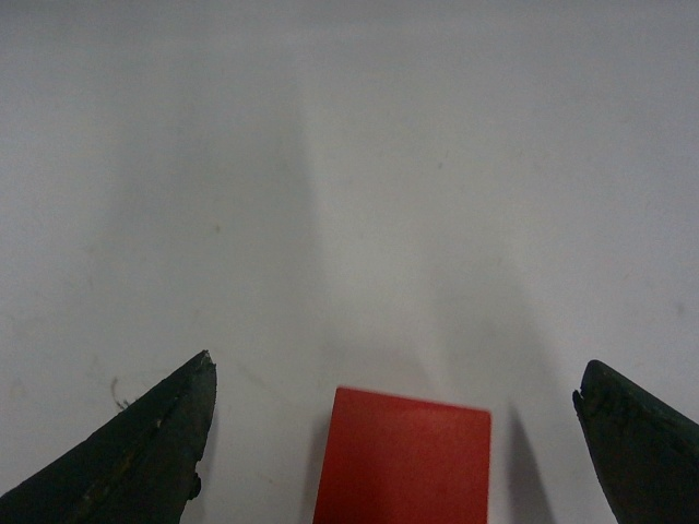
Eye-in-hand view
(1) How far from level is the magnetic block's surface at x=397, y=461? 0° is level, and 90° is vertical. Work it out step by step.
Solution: Normal (right, down, forward): [0.00, -0.41, -0.91]
Up: [-0.01, -0.46, -0.89]
Result: 3 degrees
